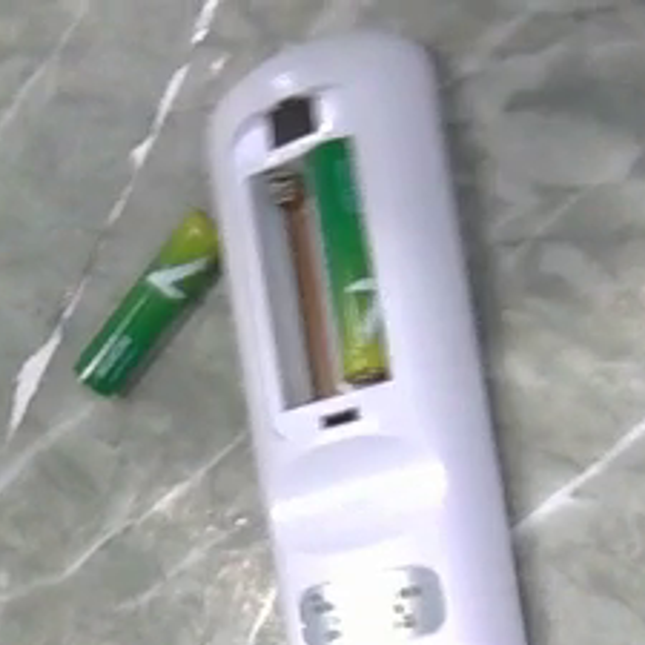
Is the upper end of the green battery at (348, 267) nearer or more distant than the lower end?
more distant
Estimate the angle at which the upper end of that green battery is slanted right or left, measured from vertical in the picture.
left by 10 degrees
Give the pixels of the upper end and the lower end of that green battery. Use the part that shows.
(327, 141) and (369, 384)
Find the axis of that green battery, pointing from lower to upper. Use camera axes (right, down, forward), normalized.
x=-0.17, y=-0.92, z=0.34
